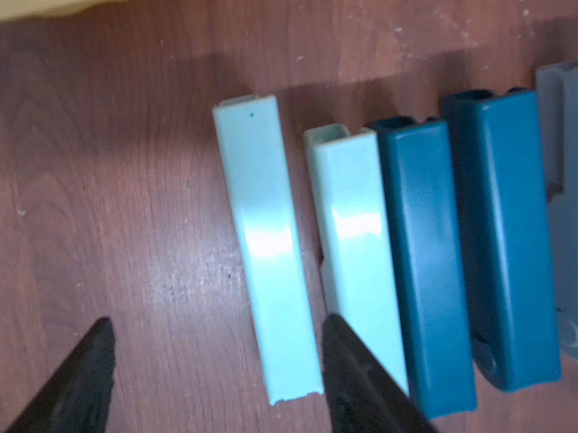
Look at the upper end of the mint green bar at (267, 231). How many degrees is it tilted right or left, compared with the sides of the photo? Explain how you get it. Ends: upper (244, 96); lower (295, 400)
Result: left by 10°
